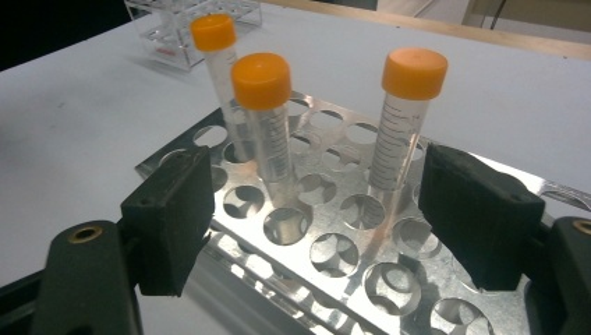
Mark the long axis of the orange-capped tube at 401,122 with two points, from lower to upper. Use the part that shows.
382,189 and 422,48
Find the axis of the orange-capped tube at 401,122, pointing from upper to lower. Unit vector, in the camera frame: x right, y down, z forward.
[0.03, 0.69, 0.73]
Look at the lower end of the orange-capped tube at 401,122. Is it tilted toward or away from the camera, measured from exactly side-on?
Away from the camera
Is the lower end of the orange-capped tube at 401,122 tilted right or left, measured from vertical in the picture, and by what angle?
16° left
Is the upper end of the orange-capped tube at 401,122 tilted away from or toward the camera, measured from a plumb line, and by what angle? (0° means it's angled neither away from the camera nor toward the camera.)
0°
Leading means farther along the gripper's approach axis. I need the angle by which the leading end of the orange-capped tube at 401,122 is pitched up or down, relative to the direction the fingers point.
61° down
